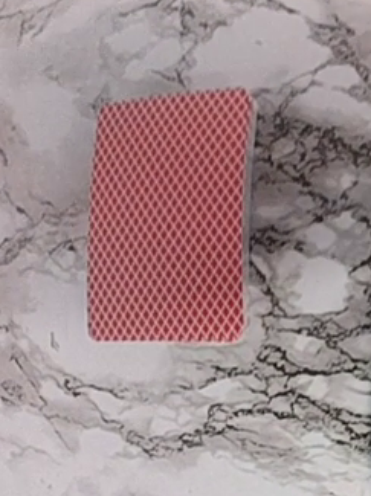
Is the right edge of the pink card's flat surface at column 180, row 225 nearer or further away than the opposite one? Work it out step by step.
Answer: Normal (right, down, forward): [-0.39, -0.08, -0.92]
Result: Nearer.
